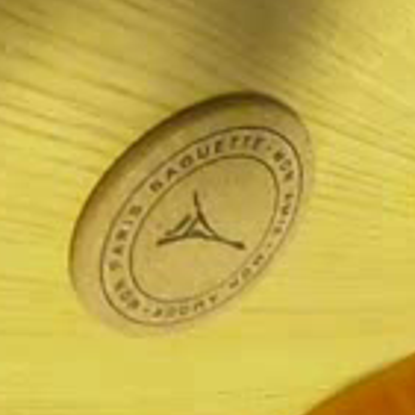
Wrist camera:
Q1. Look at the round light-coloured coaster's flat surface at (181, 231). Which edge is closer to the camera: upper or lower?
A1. Upper.

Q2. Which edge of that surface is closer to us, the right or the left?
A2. Left.

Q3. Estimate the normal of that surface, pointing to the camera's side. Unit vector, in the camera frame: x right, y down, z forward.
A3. (0.61, 0.45, -0.66)

